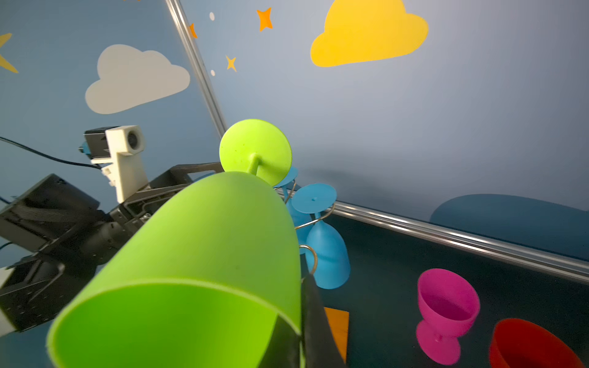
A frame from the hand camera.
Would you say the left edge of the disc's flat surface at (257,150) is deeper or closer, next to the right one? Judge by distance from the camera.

Deeper.

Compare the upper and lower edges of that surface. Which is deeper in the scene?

Lower.

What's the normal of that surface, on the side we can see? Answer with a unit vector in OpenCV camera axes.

[-0.12, 0.36, -0.93]

